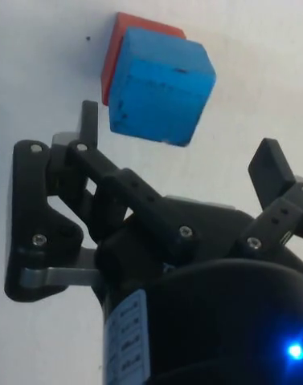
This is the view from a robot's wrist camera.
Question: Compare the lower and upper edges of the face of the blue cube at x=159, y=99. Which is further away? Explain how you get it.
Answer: Normal (right, down, forward): x=0.01, y=0.61, z=-0.79
Result: Lower

